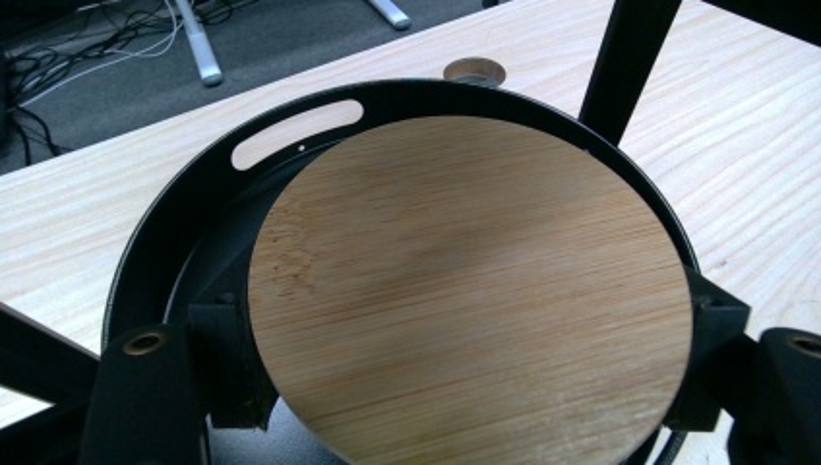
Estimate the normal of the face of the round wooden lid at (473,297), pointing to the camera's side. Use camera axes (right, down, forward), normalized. (0.01, -0.50, -0.87)
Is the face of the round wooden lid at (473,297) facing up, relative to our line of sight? yes
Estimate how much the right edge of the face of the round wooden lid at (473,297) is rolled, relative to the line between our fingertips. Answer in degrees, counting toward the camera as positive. 0
